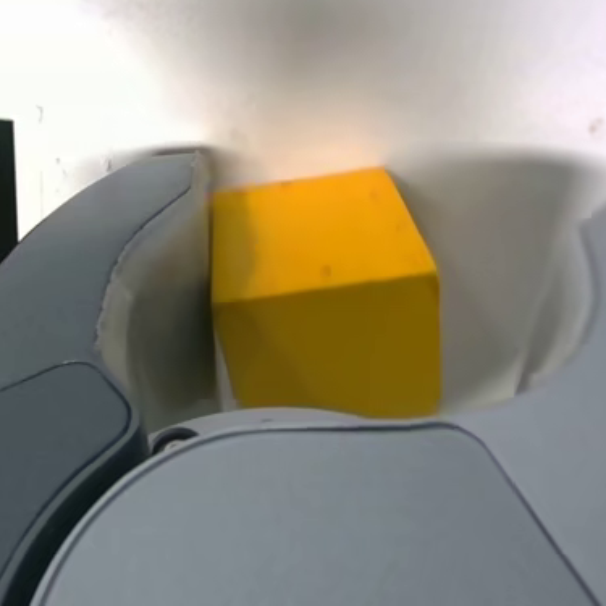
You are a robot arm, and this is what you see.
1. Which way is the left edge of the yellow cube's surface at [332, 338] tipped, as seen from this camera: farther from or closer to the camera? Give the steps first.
Normal (right, down, forward): [0.12, 0.49, -0.86]
Result: Closer to the camera.
